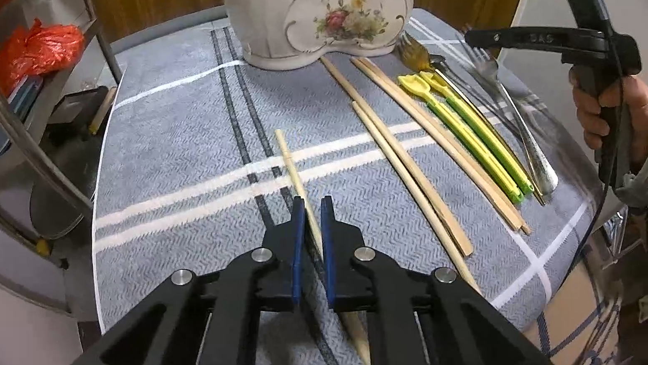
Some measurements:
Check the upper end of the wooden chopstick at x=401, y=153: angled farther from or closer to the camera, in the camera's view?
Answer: Farther from the camera.
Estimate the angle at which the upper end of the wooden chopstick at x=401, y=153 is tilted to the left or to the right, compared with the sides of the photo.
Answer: To the left by 37 deg.
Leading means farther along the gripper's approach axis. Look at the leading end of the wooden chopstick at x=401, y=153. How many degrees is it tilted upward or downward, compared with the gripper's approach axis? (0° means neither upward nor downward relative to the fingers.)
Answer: Upward by 35 deg.
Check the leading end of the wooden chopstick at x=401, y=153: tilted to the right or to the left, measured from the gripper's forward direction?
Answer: To the left.
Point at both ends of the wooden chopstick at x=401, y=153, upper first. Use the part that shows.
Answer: x=321, y=57 and x=470, y=254
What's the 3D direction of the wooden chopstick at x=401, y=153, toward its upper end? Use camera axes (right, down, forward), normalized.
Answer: [-0.43, -0.79, 0.44]
